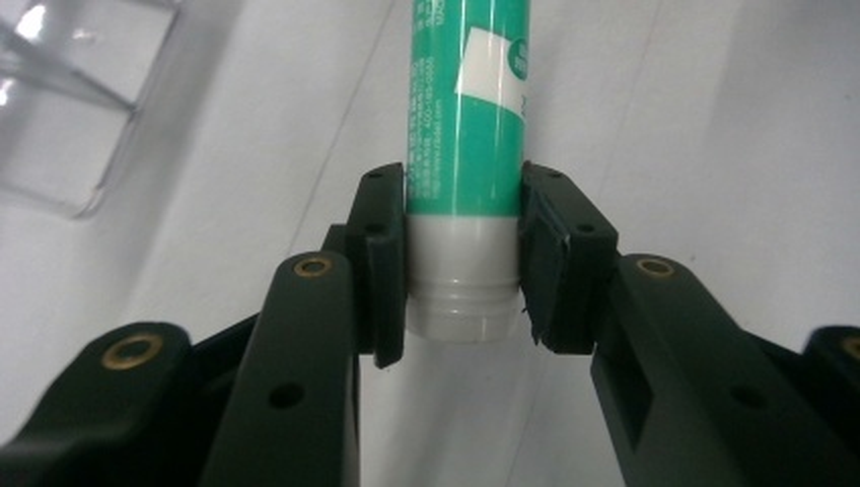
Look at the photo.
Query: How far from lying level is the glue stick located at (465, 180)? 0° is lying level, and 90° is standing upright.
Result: 16 deg.
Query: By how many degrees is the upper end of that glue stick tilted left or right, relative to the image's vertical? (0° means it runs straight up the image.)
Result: Right by 2 deg.
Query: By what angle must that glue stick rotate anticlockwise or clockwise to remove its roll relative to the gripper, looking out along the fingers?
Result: Turn it anticlockwise by 1 deg.
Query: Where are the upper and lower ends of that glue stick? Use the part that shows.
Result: (471, 0) and (459, 341)
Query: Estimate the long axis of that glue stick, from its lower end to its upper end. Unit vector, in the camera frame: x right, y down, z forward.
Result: (0.02, -0.99, -0.13)
